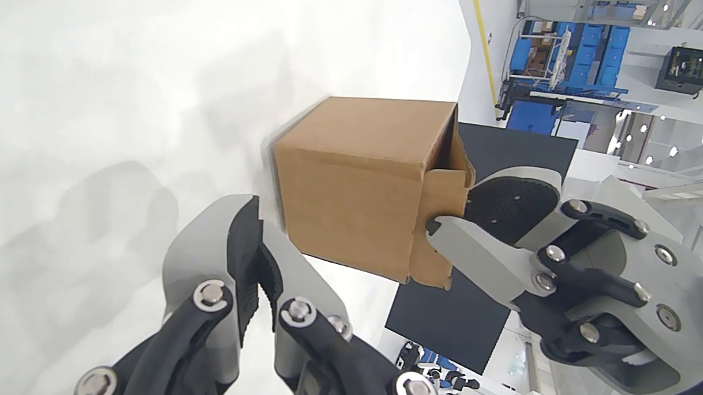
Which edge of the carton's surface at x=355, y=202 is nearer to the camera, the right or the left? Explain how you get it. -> Normal (right, down, forward): x=-0.32, y=0.52, z=-0.79
Result: The right edge.
